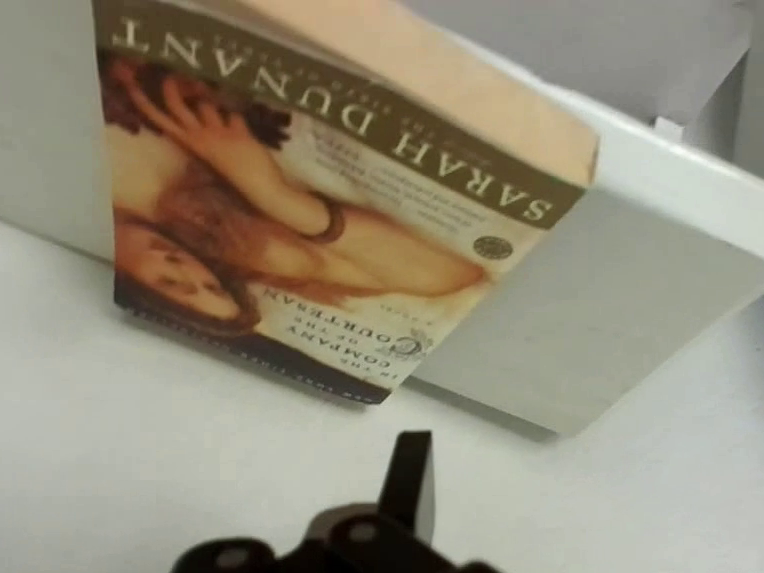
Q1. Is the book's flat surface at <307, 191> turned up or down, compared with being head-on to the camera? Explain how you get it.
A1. Normal (right, down, forward): (-0.29, 0.78, -0.56)
Result: down

